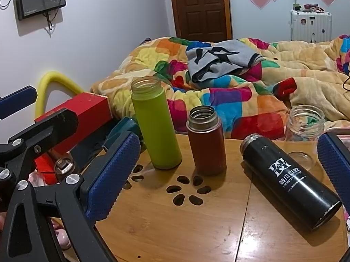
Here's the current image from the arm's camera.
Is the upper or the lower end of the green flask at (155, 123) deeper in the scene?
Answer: the lower end
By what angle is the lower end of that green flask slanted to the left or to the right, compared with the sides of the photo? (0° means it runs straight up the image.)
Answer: 15° to the right
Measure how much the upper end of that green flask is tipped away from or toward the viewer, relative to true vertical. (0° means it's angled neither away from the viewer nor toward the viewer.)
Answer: 2° away from the viewer
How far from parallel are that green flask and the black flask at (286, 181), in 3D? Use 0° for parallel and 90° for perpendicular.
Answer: 89°
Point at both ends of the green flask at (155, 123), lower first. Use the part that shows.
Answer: (169, 169) and (144, 76)
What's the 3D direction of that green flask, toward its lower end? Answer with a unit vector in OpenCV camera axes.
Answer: [0.18, 0.82, 0.54]
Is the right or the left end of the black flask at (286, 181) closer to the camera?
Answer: the right end
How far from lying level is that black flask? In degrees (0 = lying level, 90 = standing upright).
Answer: 1°
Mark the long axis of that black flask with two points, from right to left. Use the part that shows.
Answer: (330, 219) and (243, 140)
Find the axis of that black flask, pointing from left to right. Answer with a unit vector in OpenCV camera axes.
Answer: [0.25, 0.50, -0.83]
